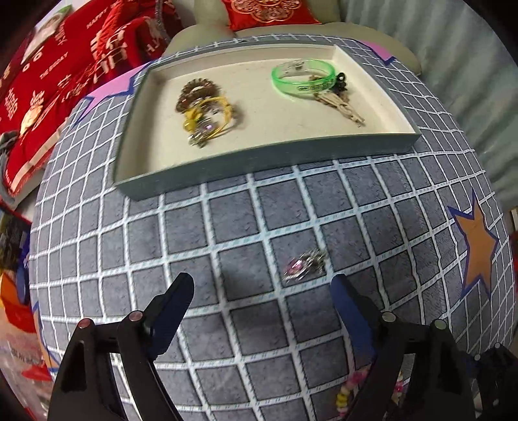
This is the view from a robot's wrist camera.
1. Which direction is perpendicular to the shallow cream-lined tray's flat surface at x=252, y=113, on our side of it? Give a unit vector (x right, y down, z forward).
x=-0.02, y=-0.36, z=-0.93
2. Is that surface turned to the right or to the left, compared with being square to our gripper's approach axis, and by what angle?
2 degrees to the left.
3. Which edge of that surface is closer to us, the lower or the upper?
The lower edge.
